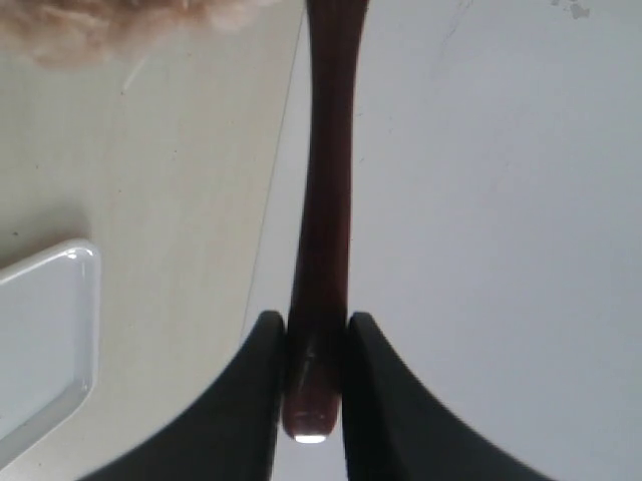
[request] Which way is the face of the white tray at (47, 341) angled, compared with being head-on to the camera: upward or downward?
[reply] Down
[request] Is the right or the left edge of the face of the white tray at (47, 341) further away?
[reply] Right
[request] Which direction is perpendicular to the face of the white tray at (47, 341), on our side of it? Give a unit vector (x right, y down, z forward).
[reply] x=0.84, y=0.46, z=-0.30
